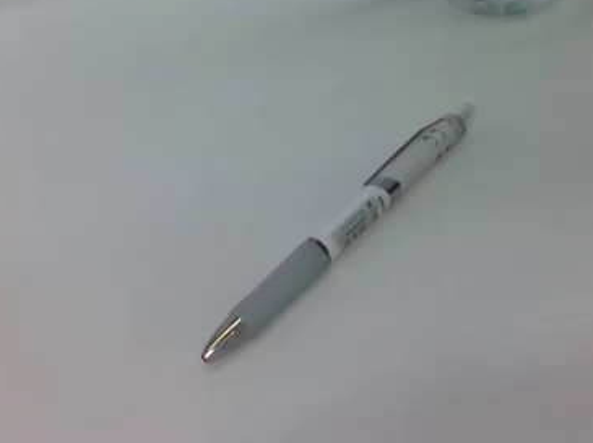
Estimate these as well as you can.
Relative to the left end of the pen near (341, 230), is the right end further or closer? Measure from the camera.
further
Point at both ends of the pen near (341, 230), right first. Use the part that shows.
(471, 105) and (205, 362)
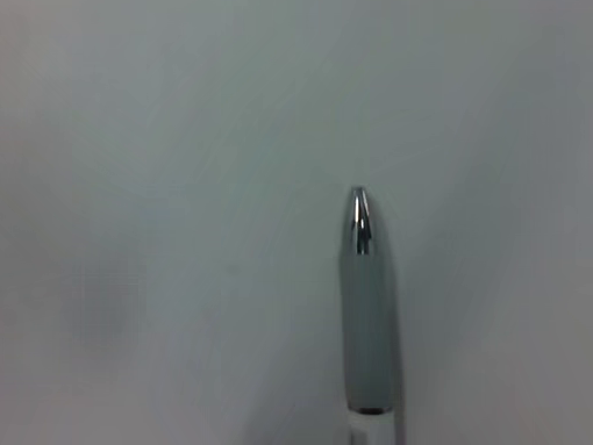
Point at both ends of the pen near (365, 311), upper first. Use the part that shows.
(356, 187) and (374, 444)
